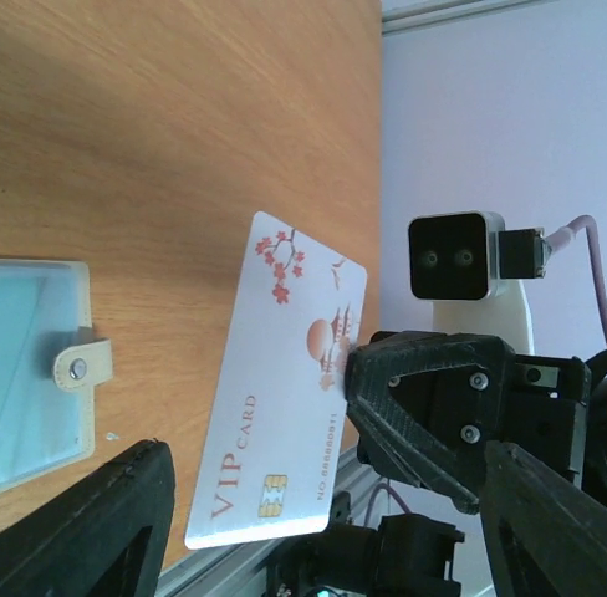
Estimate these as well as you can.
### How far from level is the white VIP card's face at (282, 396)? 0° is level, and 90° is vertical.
19 degrees

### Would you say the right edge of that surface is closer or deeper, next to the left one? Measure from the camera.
Deeper

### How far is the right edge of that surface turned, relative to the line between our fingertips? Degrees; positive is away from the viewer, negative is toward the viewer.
49

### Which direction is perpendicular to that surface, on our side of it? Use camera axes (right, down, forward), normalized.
[0.72, -0.01, -0.70]

